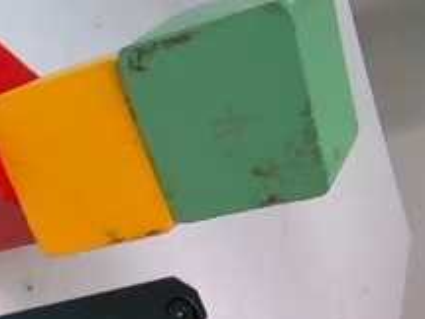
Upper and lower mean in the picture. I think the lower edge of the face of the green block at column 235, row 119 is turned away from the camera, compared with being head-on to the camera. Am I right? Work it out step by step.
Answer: Normal (right, down, forward): [-0.22, 0.37, -0.90]
Result: yes
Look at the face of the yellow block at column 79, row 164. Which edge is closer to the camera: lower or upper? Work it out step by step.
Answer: Normal (right, down, forward): [-0.30, 0.28, -0.91]
Result: upper
